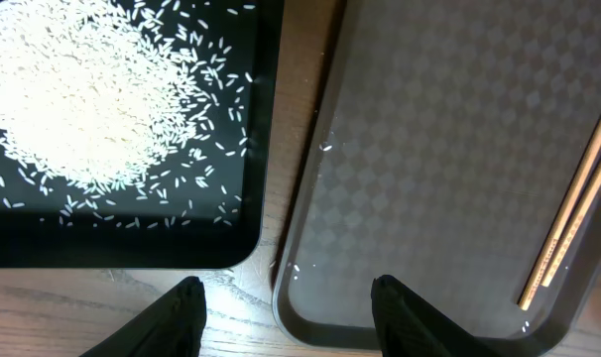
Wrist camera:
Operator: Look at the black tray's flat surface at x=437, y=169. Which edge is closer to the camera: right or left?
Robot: Left
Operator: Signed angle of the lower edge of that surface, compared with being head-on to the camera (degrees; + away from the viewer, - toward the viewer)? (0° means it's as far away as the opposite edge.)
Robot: 14
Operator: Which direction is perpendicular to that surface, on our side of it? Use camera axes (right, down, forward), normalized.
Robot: [0.23, 0.22, -0.95]
